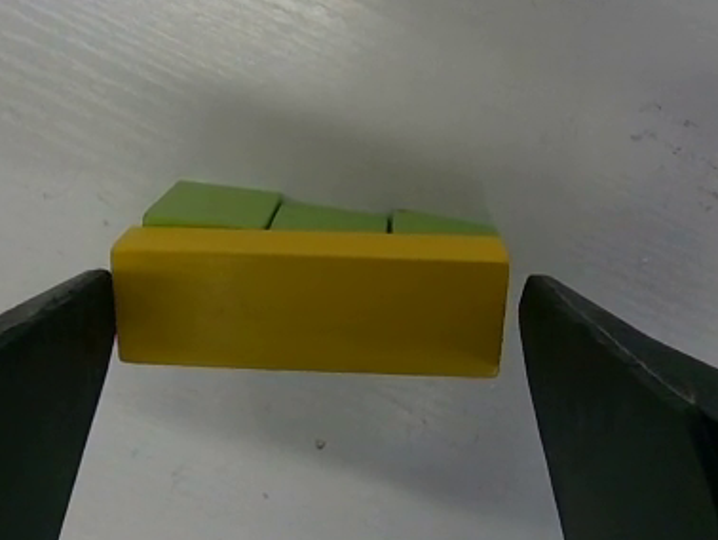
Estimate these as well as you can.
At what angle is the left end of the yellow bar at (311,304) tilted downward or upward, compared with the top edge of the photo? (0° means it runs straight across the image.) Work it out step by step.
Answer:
Ends: left (110,303); right (509,304)
Result: 0 degrees
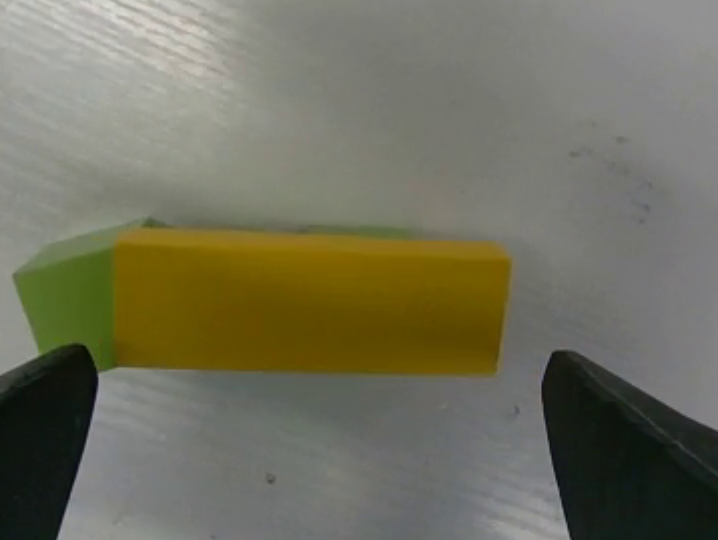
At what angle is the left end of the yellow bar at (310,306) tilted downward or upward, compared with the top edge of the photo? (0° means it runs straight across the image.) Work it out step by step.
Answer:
Ends: left (109,297); right (506,315)
Result: up by 3 degrees
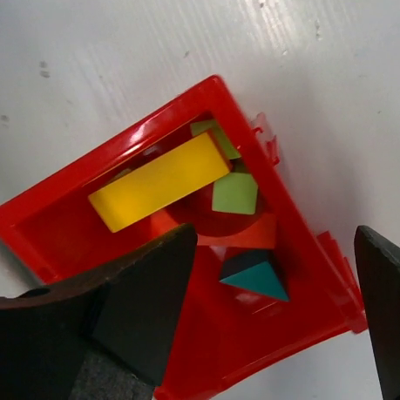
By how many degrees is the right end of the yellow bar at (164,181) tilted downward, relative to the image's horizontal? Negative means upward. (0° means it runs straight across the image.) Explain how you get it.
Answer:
Ends: right (222,149); left (100,217)
Result: -29
